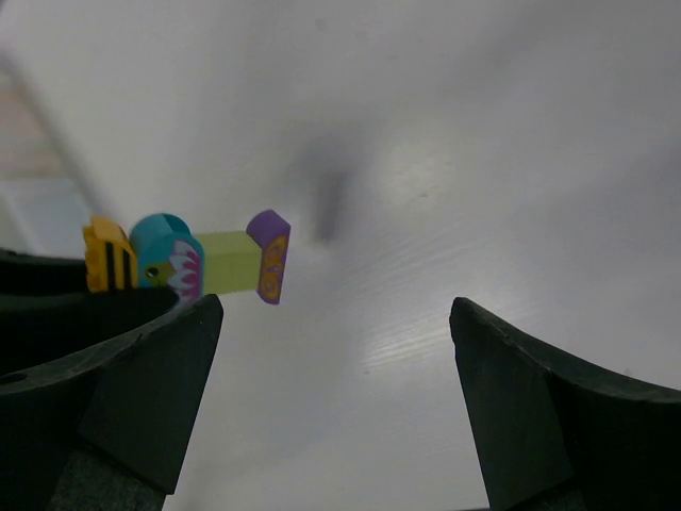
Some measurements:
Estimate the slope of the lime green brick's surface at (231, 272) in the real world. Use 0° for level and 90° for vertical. 55 deg
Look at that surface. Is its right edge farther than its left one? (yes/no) yes
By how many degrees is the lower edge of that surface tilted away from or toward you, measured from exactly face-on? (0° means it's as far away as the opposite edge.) 31 deg away
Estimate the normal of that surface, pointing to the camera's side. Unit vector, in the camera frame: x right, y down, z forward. [0.42, 0.47, -0.78]
